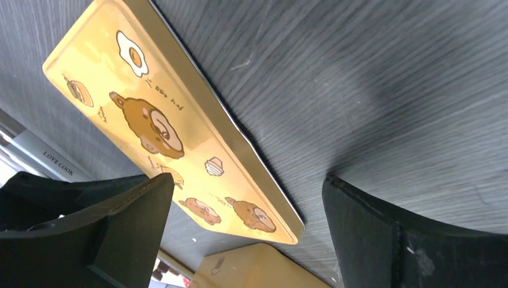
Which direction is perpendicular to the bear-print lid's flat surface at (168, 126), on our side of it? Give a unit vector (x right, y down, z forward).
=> [-0.41, 0.67, -0.62]
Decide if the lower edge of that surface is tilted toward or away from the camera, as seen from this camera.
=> away from the camera
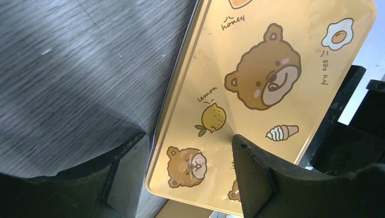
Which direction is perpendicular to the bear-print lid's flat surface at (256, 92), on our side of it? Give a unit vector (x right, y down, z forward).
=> [0.12, 0.35, -0.93]
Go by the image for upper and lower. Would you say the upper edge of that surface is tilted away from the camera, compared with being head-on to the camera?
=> nope
